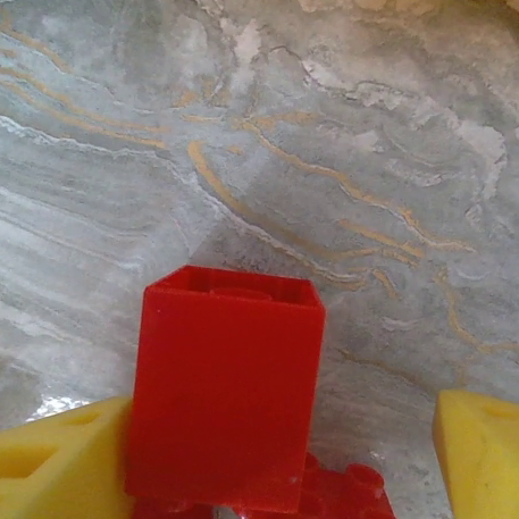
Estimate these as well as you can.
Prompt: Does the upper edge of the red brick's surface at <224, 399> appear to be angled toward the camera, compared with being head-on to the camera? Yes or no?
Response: Yes.

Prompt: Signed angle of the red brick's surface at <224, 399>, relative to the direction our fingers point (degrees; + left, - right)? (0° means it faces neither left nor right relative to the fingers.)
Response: 0

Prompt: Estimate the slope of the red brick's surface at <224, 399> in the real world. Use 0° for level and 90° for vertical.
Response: 1°.

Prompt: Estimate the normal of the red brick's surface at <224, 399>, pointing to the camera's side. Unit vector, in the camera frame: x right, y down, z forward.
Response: x=-0.06, y=0.10, z=-0.99

